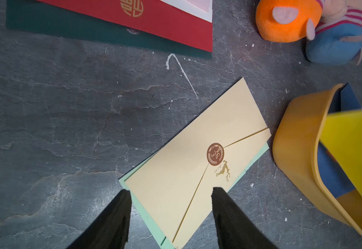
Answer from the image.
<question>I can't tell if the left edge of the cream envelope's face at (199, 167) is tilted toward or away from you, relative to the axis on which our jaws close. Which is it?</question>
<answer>Toward me</answer>
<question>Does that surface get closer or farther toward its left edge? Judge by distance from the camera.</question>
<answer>Closer</answer>
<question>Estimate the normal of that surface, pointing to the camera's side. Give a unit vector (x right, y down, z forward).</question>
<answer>x=0.42, y=0.00, z=-0.91</answer>
